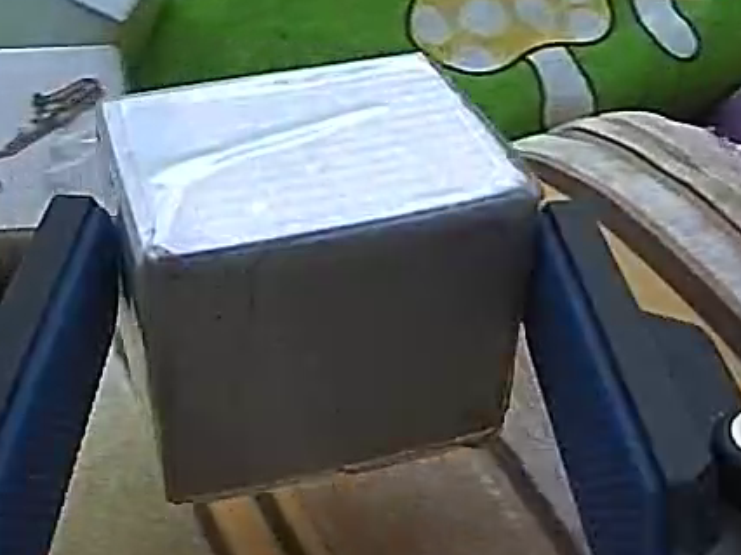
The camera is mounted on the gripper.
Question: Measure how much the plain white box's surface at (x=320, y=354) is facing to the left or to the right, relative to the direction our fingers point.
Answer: 13 deg right.

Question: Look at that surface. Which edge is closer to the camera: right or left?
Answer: Left.

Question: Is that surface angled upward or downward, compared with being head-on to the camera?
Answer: Down.

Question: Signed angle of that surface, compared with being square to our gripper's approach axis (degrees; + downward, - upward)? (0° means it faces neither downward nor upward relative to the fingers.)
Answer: 7

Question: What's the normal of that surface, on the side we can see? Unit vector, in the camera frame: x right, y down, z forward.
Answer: [0.27, 0.63, -0.73]

